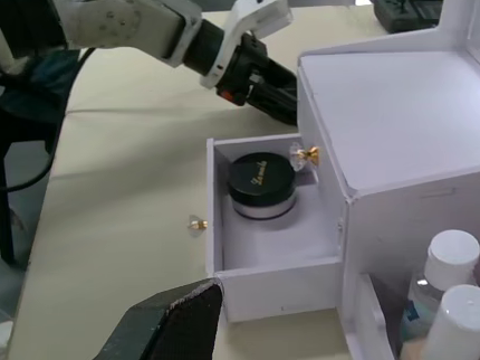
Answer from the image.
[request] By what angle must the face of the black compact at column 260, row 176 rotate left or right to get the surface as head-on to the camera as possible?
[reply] Turn it right by 6°
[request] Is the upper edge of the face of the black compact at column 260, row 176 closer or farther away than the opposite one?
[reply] Farther away
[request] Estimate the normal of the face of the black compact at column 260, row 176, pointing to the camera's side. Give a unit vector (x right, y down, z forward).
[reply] (-0.11, -0.72, -0.68)
